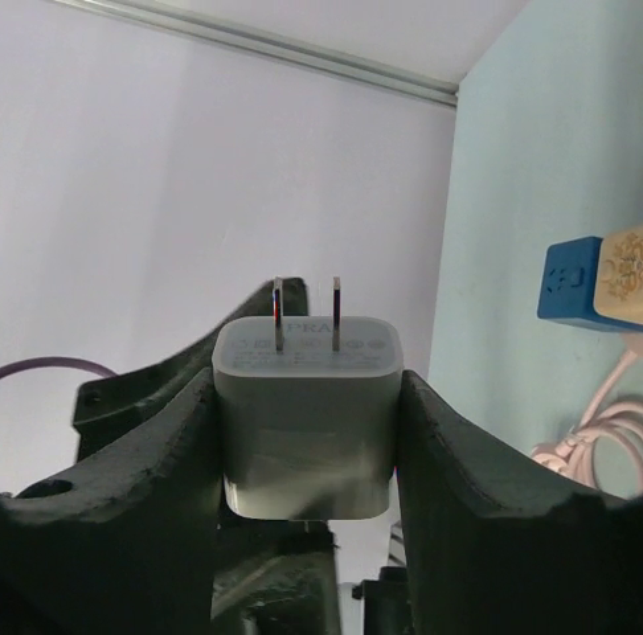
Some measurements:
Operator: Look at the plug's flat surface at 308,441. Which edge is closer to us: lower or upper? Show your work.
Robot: Normal (right, down, forward): x=-0.01, y=0.44, z=-0.90
Result: The upper edge
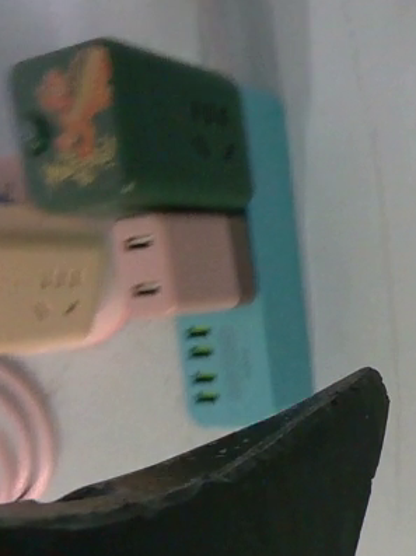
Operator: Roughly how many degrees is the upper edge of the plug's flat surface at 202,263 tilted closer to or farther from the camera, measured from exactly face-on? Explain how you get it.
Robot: Normal (right, down, forward): x=0.70, y=-0.04, z=-0.72
Result: 4 degrees farther from the camera
